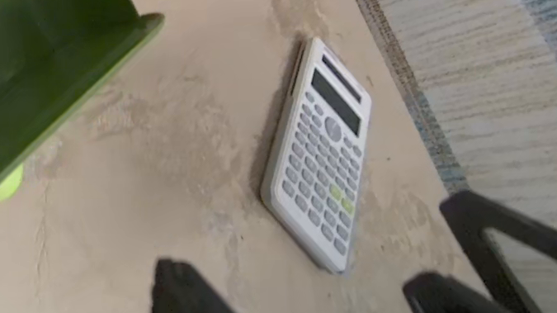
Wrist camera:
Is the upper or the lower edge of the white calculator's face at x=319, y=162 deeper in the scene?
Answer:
upper
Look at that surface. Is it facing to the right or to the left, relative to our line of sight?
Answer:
right
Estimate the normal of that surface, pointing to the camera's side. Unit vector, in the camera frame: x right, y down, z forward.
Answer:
(0.80, -0.21, -0.56)
